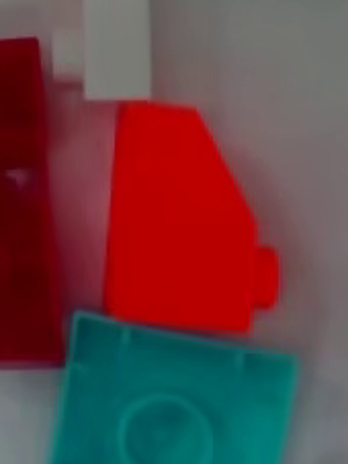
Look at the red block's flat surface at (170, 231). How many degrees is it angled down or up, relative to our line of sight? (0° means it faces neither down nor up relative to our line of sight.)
3 deg down
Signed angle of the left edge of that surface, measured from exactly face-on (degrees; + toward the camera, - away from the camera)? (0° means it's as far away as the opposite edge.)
4
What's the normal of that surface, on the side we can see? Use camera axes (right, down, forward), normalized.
(0.08, 0.04, -1.00)
